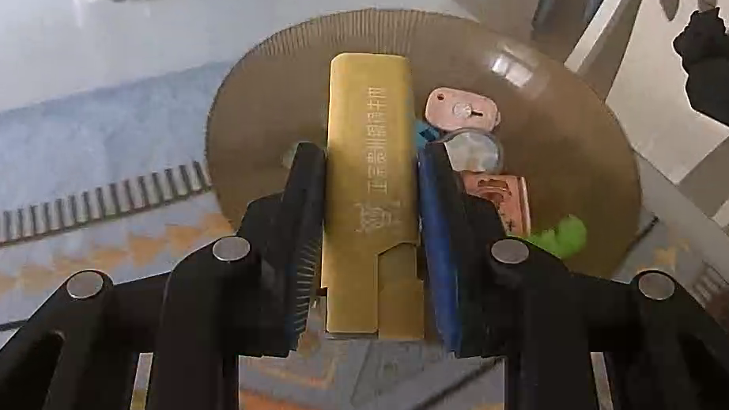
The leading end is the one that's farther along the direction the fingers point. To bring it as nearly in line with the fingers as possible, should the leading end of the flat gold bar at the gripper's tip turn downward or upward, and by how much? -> turn it 40 deg down
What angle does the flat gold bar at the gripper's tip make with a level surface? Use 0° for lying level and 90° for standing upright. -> 21 deg
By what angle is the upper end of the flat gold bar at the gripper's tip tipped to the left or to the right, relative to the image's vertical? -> 1 deg right
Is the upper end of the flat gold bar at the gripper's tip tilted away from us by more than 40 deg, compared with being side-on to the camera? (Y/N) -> N
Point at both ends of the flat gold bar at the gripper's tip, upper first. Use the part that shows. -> (371, 52) and (368, 340)
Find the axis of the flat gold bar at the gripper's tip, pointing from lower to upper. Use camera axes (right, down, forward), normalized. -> (0.01, -0.97, 0.26)
